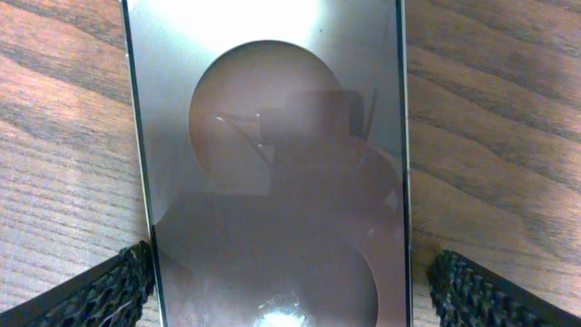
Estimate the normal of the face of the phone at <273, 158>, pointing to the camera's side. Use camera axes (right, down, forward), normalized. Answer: x=-0.01, y=0.12, z=-0.99
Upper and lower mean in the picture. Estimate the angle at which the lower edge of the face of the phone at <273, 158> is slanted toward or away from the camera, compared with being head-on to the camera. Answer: Away by 6 degrees.
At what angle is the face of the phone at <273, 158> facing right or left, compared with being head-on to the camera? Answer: Left by 4 degrees.
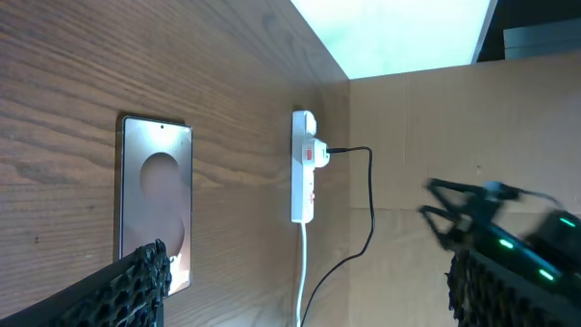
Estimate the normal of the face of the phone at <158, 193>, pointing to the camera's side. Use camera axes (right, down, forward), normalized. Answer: x=0.90, y=0.00, z=-0.44
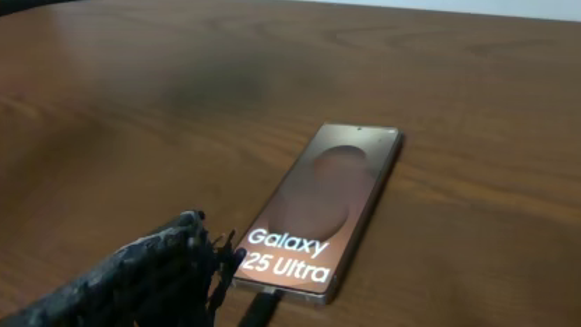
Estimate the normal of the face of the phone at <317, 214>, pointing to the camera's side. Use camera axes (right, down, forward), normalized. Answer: x=-0.24, y=-0.76, z=-0.60
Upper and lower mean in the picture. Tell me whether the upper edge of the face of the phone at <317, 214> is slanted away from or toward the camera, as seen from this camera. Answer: Away.
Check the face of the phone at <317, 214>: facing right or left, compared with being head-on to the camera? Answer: Left.
